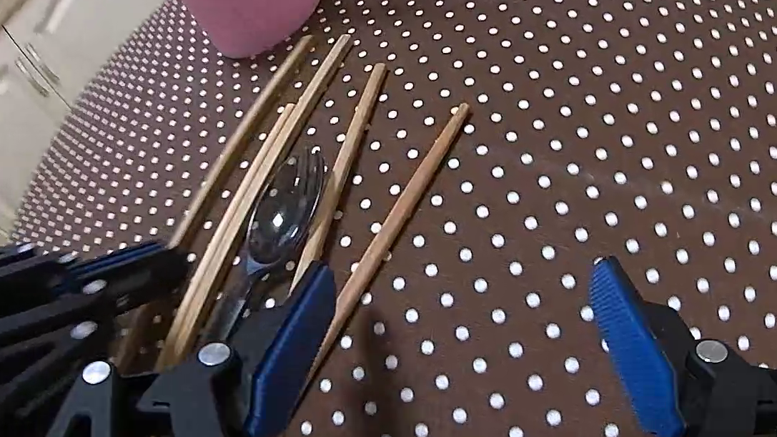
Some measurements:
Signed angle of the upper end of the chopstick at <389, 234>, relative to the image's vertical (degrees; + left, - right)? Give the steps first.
Ends: upper <467, 103>; lower <312, 364>
Result: -31
